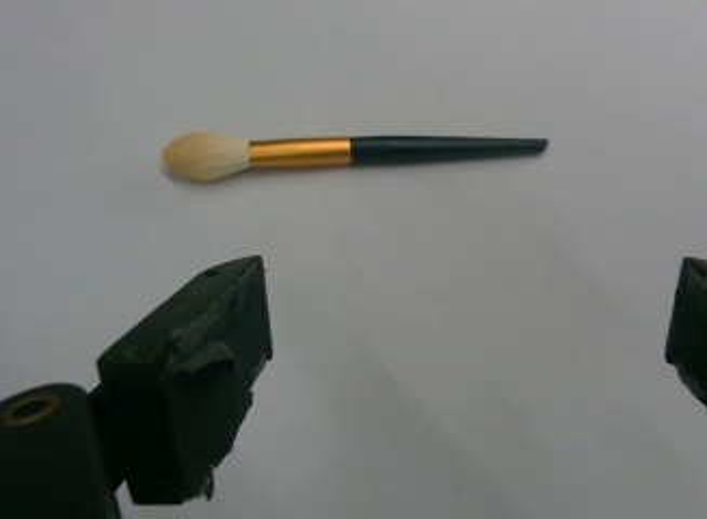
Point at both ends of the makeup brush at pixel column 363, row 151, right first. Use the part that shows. column 547, row 146 and column 163, row 159
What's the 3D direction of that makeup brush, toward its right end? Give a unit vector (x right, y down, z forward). (0.99, -0.09, 0.09)
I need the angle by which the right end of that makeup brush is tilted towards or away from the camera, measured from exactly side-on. 8 degrees away from the camera
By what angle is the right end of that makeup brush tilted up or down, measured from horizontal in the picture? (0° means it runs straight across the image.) 2 degrees up
